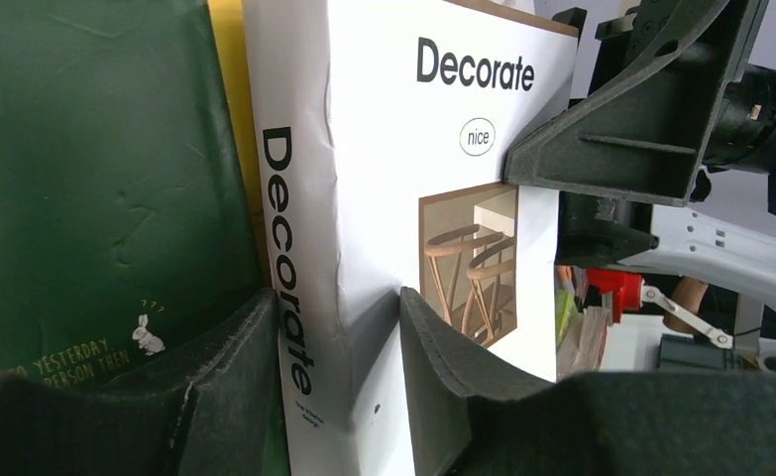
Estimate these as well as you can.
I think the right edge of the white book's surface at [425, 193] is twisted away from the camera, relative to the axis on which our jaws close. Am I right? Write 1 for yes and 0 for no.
1
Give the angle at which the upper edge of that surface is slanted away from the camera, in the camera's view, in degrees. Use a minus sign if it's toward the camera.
-5
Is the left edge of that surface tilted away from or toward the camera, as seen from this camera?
Toward.
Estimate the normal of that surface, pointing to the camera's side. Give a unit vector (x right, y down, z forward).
(0.73, 0.13, -0.67)
